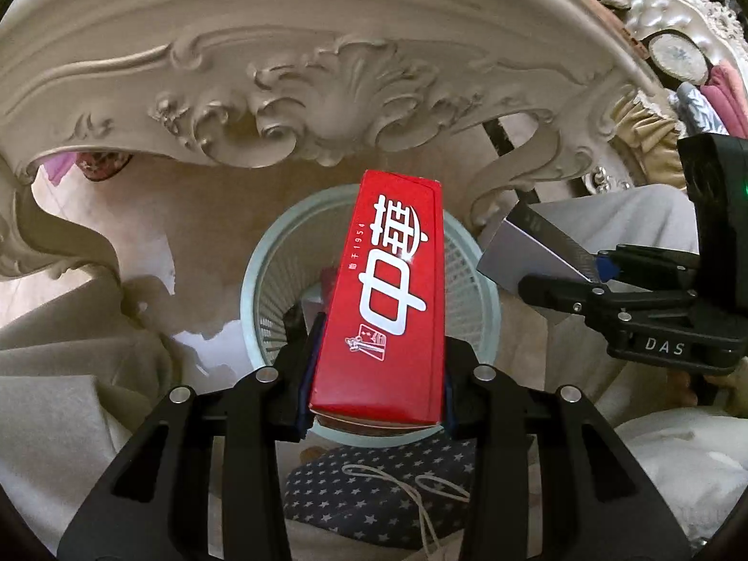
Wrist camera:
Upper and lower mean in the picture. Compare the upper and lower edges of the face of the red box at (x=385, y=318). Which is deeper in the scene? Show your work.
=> Normal (right, down, forward): x=0.14, y=-0.53, z=-0.84
Result: the upper edge
